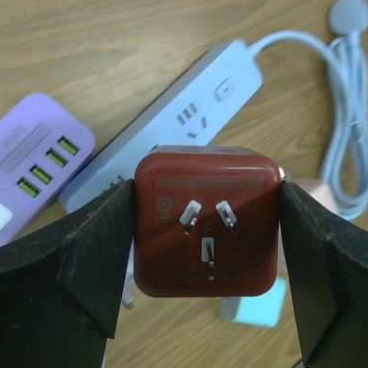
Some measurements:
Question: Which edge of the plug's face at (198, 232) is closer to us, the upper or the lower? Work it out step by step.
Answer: Normal (right, down, forward): (-0.02, 0.15, -0.99)
Result: upper

